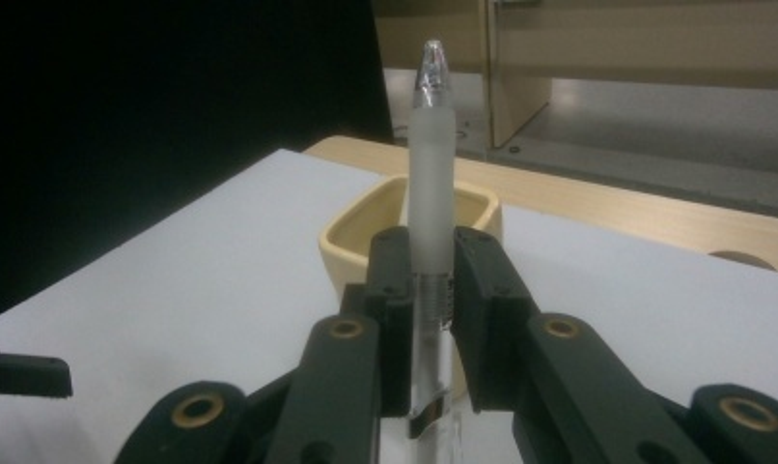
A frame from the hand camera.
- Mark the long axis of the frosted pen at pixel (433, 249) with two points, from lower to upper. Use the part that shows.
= (435, 463) and (432, 41)
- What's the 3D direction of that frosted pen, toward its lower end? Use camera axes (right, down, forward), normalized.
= x=0.02, y=1.00, z=0.09
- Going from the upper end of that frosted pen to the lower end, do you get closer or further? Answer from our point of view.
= Further
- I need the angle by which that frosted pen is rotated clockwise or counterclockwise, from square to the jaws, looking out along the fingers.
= Counterclockwise by 1 degree
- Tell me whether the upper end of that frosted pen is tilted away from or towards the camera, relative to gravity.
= Away from the camera
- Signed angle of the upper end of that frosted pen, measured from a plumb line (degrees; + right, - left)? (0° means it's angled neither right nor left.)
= 10
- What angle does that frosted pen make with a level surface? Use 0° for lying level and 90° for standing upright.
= 57 degrees
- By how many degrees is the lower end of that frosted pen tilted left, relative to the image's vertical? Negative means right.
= 0
